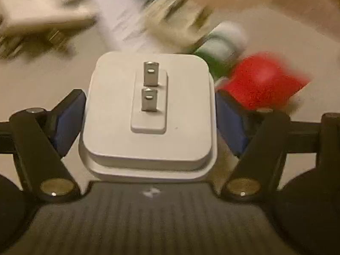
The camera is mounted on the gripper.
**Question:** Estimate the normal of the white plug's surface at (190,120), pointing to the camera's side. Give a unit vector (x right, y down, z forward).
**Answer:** (0.05, -0.41, -0.91)

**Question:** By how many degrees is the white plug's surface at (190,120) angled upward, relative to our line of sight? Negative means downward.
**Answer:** 25

